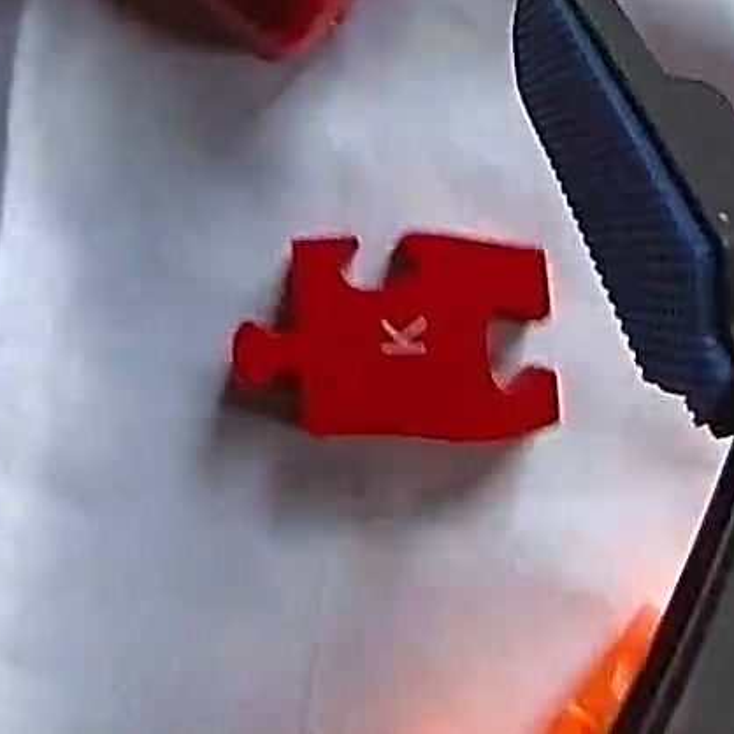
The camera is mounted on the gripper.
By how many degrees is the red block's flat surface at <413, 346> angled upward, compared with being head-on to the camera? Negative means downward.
-2
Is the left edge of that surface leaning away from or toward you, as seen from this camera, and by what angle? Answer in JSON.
{"direction": "toward", "degrees": 5}
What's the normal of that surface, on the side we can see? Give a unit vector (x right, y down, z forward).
(0.04, 0.05, -1.00)
